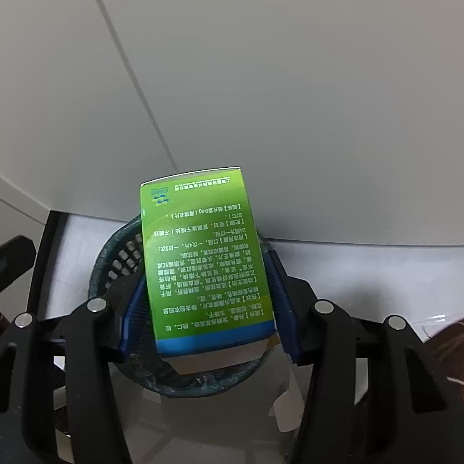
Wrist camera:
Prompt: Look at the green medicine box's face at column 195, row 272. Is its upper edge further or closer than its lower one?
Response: further

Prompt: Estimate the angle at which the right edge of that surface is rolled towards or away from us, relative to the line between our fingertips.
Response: 2 degrees away

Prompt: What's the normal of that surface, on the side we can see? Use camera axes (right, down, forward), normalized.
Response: x=0.10, y=-0.32, z=-0.94

